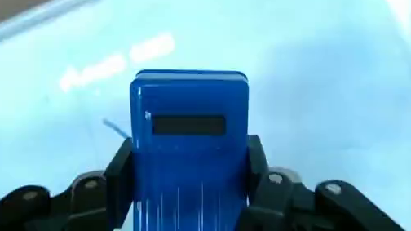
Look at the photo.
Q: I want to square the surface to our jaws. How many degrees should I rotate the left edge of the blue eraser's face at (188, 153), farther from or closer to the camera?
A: Turn it 3° farther from the camera
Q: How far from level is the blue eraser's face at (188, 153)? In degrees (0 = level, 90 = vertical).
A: 18°
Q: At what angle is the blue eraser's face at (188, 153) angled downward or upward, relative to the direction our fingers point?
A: 4° up
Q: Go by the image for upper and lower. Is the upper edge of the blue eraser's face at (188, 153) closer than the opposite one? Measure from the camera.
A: Yes
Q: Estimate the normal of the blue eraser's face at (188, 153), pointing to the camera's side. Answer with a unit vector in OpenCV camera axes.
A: [0.02, 0.29, -0.96]
